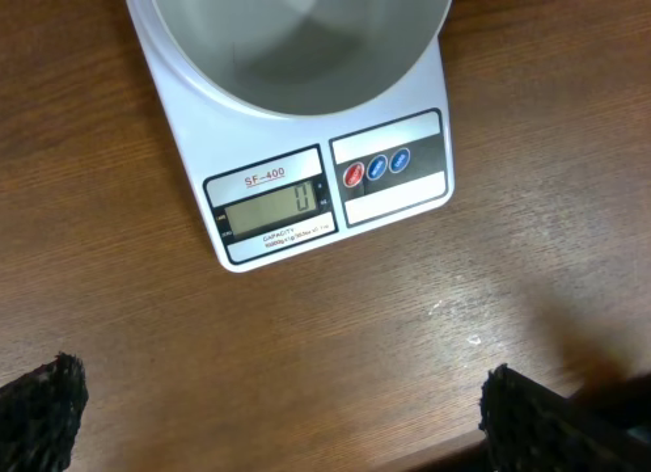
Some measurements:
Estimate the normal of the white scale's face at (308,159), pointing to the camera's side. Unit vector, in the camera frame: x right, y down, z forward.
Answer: x=0.27, y=0.35, z=-0.90
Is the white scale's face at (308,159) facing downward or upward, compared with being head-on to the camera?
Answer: down
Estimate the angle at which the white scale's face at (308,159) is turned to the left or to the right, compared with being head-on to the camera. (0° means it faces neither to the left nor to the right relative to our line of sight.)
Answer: right by 14 deg
